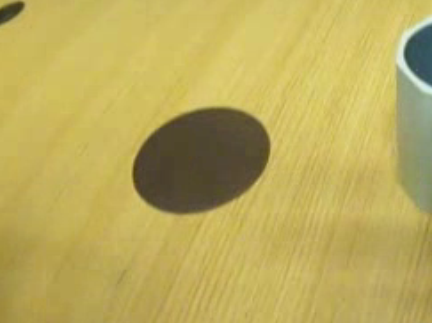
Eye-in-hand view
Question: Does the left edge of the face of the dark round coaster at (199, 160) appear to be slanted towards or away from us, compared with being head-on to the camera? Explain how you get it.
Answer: Normal (right, down, forward): [-0.25, -0.65, -0.72]
Result: Away from us.

